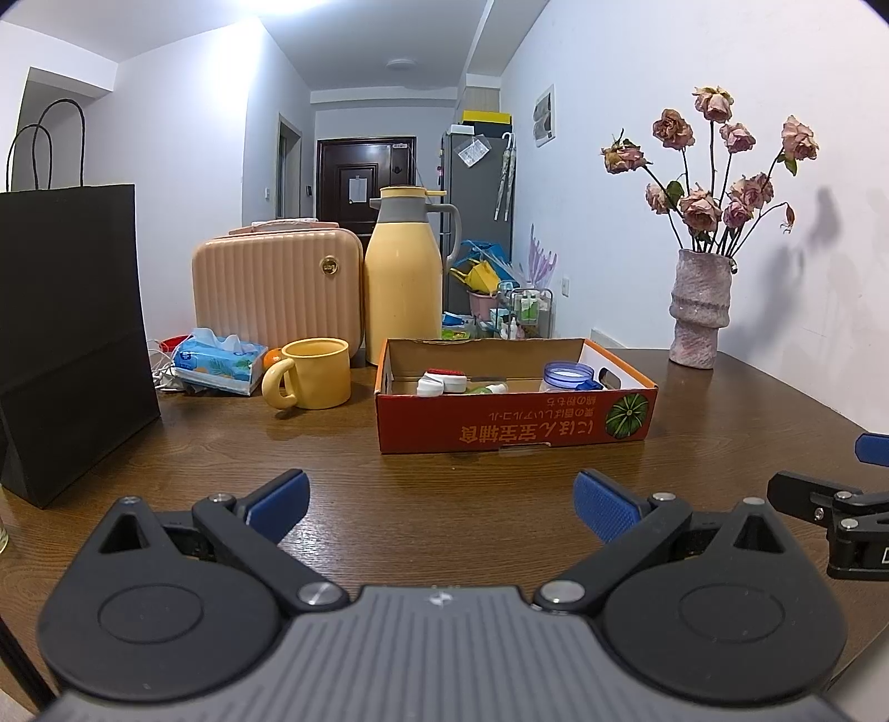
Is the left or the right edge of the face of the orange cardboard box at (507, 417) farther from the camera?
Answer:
The right edge.
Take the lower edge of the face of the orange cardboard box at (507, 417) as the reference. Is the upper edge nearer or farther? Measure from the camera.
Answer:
Nearer.
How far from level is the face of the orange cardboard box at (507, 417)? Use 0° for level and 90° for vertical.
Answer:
87 deg.
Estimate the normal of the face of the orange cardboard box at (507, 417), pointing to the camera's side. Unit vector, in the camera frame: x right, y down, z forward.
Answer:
x=0.09, y=0.37, z=-0.93
